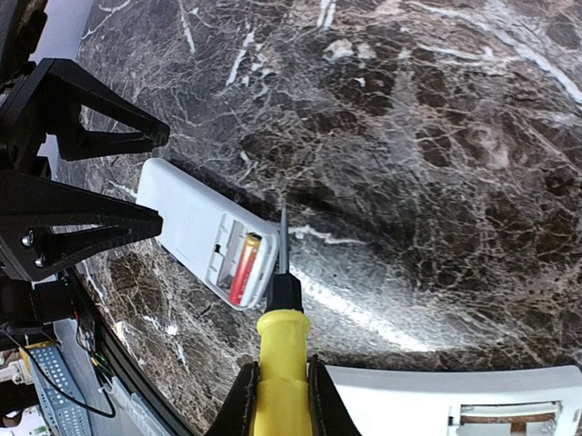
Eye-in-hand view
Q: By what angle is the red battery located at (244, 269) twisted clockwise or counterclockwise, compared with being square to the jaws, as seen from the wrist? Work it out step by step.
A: Ends: upper (255, 235); lower (233, 303)
Axis, lower to upper (right, down, forward): (0.32, -0.91, -0.26)
Fingers: (-0.02, -0.43, 0.90)
Result: 19 deg clockwise.
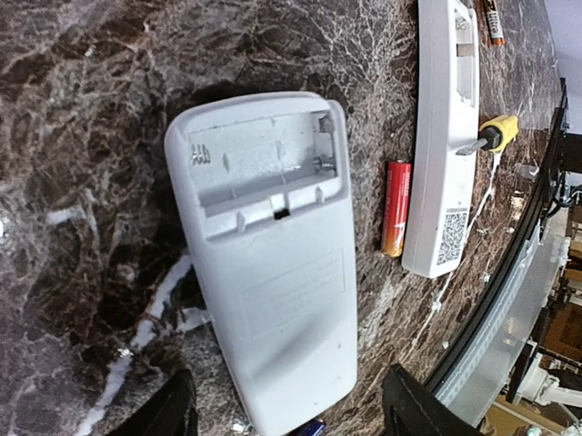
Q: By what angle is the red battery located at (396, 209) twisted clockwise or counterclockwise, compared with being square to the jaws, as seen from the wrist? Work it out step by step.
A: Ends: upper (400, 162); lower (390, 257)
Axis, lower to upper (right, down, forward): (0.05, -0.98, -0.21)
Fingers: (-0.02, -0.40, 0.92)
Result: 4 deg clockwise.
